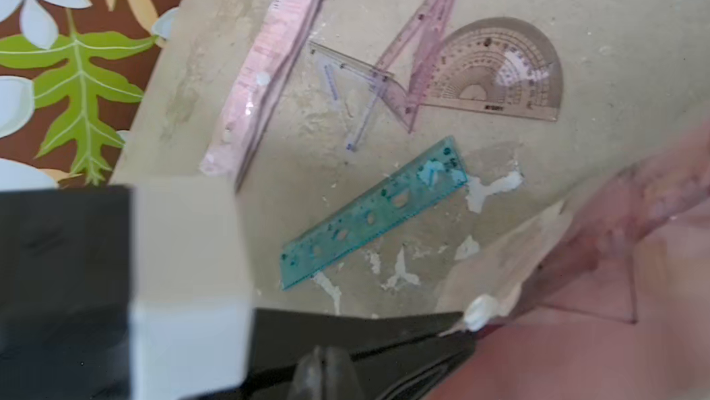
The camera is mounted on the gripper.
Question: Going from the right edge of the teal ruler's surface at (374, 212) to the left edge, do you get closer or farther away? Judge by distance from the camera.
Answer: farther away

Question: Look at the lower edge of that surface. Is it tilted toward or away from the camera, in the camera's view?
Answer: toward the camera

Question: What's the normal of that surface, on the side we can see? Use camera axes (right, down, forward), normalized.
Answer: (-0.65, -0.21, -0.73)

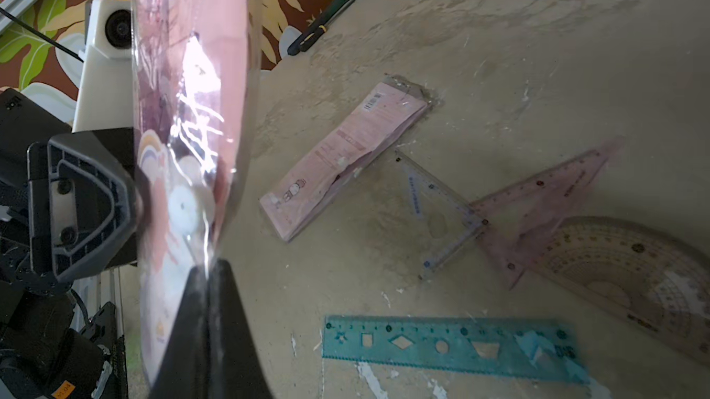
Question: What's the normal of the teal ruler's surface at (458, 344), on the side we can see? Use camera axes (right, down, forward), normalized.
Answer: (-0.44, -0.54, -0.71)

